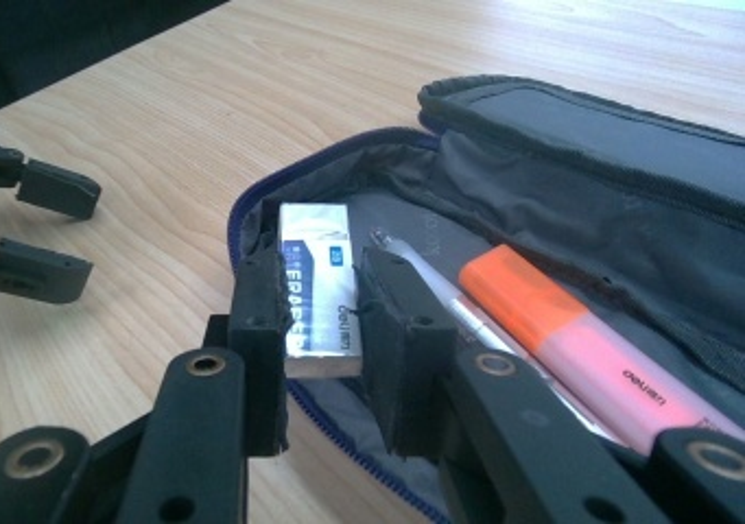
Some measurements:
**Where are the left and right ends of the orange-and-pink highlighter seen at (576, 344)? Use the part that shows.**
(478, 252) and (706, 463)

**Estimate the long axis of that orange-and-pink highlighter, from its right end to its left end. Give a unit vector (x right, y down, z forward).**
(-0.53, -0.64, 0.56)

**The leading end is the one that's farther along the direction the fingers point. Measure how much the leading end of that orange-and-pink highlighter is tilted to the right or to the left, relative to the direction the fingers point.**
27° to the left

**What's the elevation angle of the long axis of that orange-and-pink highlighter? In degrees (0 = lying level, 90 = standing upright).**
1°

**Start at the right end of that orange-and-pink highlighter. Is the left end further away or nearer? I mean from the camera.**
further away

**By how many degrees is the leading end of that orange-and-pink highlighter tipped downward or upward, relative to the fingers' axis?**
27° upward

